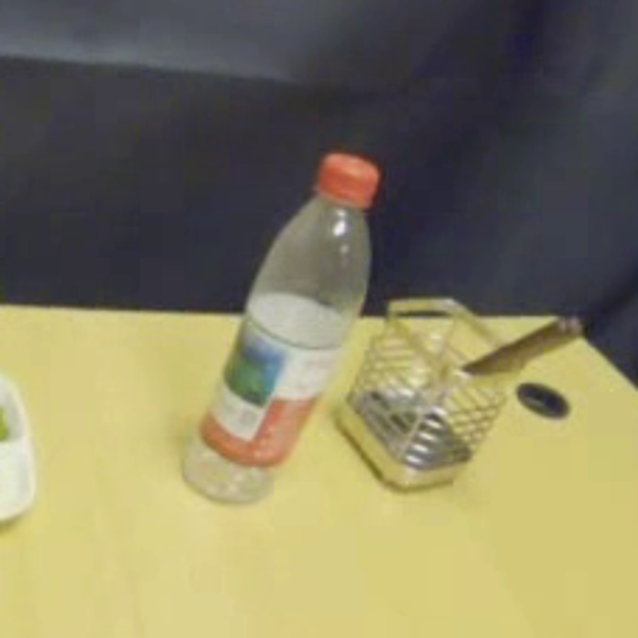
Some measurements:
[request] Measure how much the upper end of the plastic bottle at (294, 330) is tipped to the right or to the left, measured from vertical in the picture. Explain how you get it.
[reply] Ends: upper (351, 155); lower (216, 499)
Result: right by 21°
